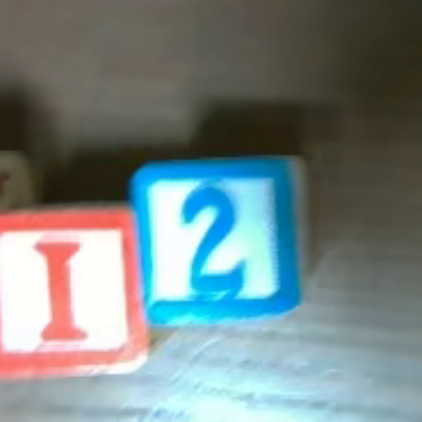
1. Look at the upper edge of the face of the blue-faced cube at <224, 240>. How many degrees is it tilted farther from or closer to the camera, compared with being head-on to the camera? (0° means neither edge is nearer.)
5° closer to the camera.
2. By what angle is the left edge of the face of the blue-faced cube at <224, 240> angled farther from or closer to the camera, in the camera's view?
10° farther from the camera.
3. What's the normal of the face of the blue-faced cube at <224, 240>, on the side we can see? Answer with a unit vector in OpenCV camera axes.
[-0.20, 0.06, -0.98]
